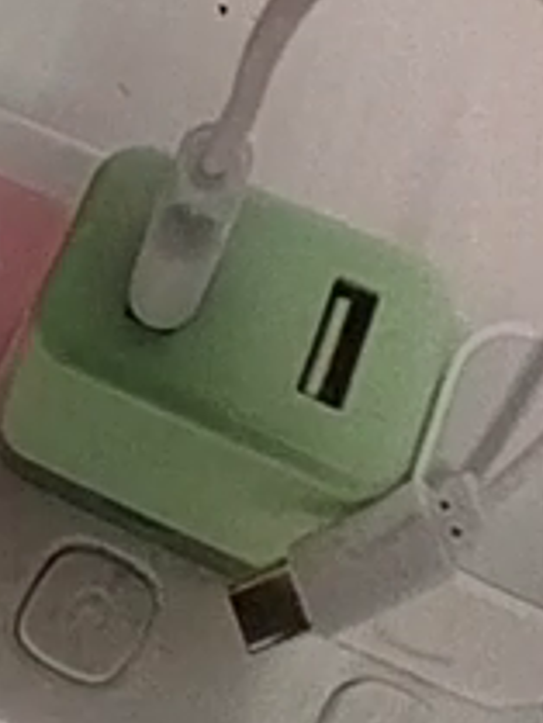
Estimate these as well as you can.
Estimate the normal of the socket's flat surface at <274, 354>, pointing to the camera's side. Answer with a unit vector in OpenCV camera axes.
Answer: [0.25, -0.36, -0.90]
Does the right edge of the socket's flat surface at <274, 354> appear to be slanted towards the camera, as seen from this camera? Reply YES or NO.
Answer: NO
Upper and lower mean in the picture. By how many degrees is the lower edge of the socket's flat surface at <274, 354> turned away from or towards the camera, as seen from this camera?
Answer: 22° towards the camera.
